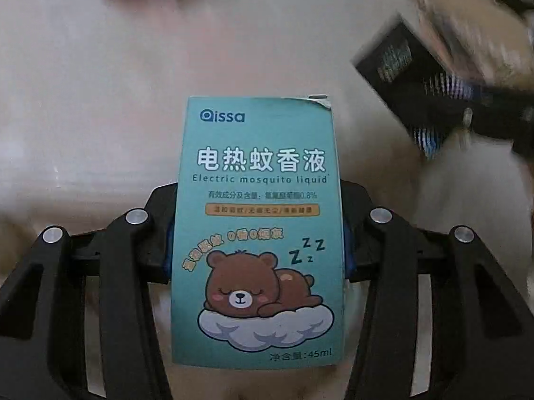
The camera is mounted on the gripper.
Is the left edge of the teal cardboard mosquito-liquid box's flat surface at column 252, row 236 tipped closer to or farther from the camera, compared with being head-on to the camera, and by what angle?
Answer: 0°
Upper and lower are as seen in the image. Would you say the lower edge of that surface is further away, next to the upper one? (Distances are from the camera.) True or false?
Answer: false
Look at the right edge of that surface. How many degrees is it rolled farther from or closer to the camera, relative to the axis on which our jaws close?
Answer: 0°
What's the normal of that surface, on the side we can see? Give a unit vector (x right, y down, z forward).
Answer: (0.05, -0.29, -0.96)
